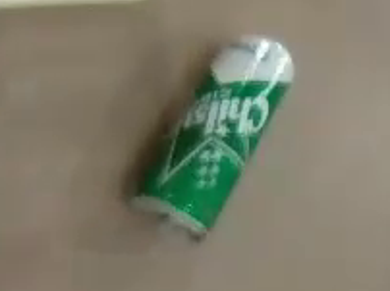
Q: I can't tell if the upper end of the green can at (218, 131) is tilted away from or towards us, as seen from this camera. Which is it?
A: away
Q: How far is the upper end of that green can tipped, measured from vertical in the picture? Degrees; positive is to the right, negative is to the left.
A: 28
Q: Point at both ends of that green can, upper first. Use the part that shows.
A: (270, 38) and (170, 225)
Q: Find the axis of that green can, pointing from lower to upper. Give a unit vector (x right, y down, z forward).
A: x=0.45, y=-0.84, z=0.31
